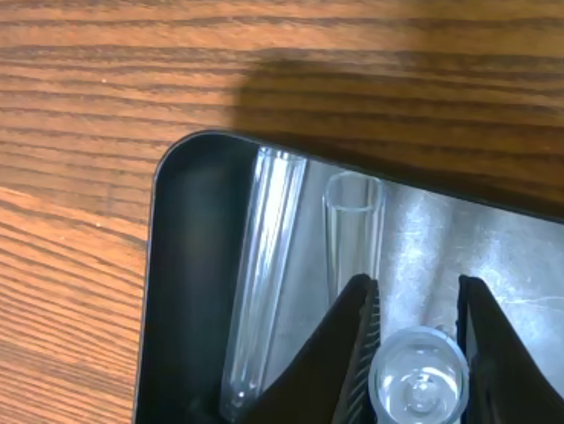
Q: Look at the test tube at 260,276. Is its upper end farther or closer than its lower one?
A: Closer.
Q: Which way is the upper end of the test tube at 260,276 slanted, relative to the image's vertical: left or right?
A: Right.
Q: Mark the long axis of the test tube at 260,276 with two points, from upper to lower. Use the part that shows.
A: 281,149 and 237,421
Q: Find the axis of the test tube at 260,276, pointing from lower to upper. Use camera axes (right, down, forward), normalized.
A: [0.14, -0.93, -0.35]
